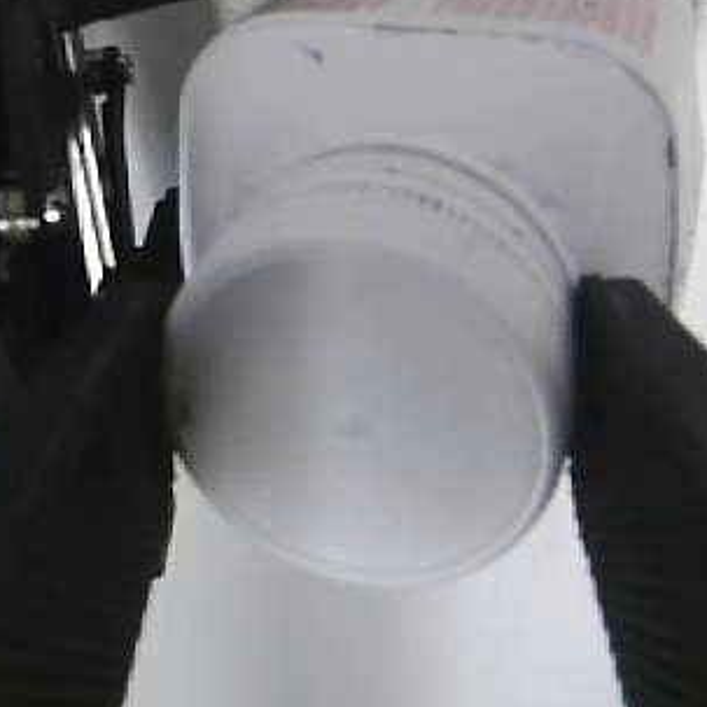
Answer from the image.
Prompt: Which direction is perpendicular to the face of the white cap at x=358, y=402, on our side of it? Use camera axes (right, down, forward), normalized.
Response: x=-0.25, y=0.46, z=-0.85

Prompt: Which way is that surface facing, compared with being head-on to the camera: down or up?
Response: Down.

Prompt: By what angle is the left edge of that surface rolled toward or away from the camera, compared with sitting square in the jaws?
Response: 15° away.

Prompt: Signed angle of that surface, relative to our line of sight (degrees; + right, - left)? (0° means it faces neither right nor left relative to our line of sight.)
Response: -17

